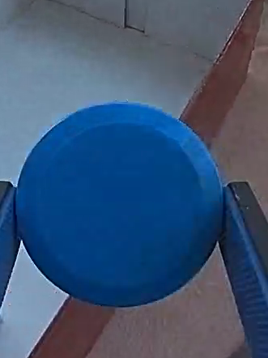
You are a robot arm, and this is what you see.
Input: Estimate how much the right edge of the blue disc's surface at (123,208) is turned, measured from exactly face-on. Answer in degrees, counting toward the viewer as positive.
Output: -1
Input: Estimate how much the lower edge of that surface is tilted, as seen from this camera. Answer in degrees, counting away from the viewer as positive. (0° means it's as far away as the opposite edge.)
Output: 6
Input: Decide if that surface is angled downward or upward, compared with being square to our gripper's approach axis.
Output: Upward
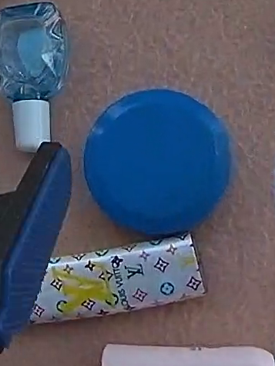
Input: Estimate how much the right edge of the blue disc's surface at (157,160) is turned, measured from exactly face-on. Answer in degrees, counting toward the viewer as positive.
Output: 4
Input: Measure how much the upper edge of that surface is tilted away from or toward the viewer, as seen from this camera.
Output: Away from the viewer by 7°
